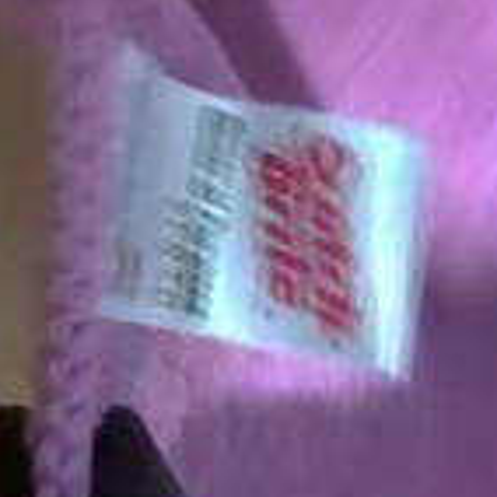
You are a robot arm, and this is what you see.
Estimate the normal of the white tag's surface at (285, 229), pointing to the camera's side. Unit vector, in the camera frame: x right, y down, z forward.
x=0.66, y=0.21, z=-0.72
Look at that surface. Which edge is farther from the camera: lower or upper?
Lower
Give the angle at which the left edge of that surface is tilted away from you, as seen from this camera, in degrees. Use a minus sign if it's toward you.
-44
